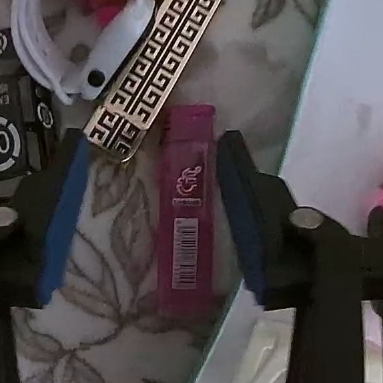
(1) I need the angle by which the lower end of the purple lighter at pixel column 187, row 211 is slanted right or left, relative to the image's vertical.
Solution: 1 deg left.
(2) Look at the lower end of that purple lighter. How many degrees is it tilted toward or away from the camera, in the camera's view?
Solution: 3 deg away.
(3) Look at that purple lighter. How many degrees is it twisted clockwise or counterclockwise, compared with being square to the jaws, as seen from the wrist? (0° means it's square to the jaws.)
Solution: 1 deg clockwise.
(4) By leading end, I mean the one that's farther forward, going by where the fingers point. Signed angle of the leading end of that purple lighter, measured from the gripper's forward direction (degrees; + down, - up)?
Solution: -53
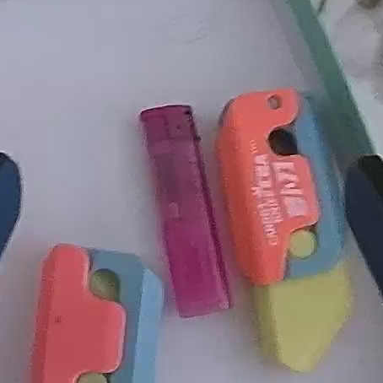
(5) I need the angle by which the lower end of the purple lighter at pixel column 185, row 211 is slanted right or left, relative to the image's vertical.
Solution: 11 deg right.
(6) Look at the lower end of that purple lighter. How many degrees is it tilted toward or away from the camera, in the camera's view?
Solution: 7 deg toward.
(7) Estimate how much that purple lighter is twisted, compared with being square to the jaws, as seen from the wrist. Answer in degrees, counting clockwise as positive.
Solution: -14
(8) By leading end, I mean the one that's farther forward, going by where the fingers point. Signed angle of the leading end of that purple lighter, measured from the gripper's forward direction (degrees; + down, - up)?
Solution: -47
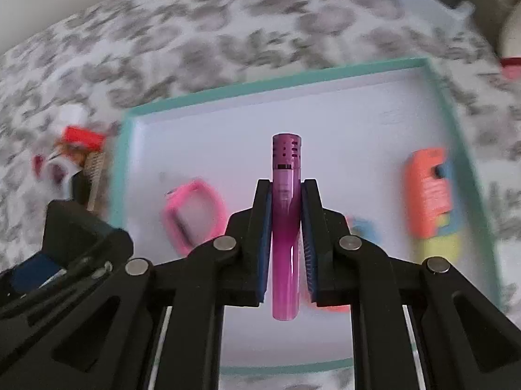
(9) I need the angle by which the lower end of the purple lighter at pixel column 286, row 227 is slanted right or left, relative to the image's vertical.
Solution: 1 deg left.
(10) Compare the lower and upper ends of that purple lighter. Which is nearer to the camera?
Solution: Upper.
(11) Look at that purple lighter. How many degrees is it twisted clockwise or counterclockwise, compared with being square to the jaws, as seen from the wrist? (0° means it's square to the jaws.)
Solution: 1 deg clockwise.
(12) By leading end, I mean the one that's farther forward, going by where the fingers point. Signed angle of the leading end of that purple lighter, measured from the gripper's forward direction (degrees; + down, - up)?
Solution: -66
